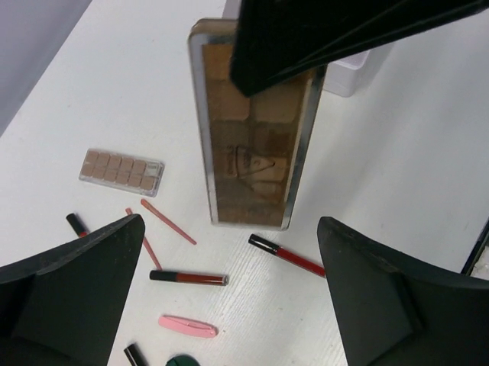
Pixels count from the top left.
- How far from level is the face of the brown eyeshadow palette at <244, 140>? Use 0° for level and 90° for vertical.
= 60°
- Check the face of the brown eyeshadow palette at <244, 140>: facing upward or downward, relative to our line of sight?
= down
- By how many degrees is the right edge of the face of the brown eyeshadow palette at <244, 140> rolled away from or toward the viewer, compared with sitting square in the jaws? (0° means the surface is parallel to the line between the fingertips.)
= 8° toward
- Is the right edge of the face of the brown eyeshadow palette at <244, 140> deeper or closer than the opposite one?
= closer
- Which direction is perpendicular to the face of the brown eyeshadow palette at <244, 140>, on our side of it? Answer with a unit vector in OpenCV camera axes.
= (-0.14, 0.73, -0.67)
